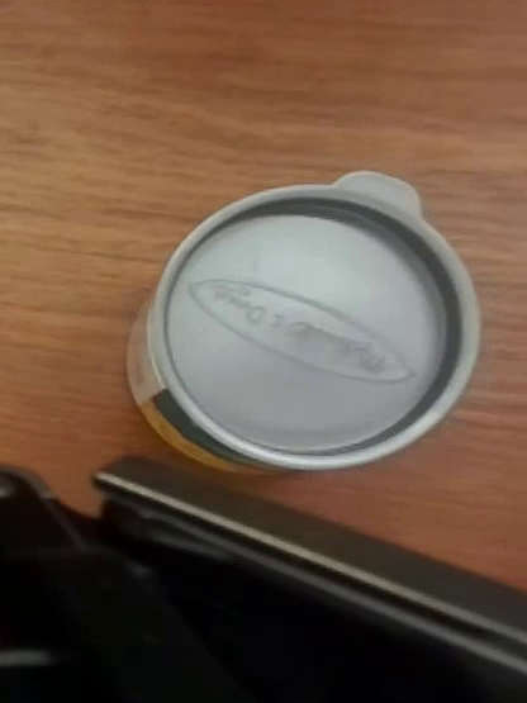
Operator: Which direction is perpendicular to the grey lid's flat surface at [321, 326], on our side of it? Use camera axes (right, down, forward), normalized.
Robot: (0.28, -0.01, -0.96)
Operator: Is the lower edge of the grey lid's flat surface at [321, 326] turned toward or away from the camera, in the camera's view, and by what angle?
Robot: Toward the camera by 2°.
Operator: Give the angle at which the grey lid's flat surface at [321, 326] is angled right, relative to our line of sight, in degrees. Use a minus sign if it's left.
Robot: 19
